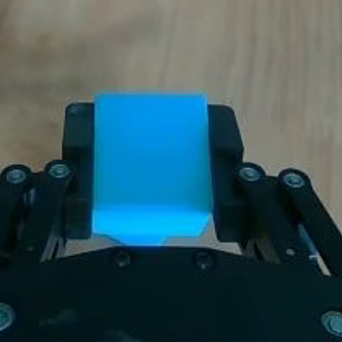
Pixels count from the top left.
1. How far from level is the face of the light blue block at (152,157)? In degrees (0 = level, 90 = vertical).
9°.
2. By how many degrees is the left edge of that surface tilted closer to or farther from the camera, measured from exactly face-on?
6° closer.
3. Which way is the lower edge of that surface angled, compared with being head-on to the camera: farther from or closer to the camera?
Closer.
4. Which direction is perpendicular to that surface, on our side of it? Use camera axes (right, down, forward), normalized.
[0.12, -0.42, -0.90]
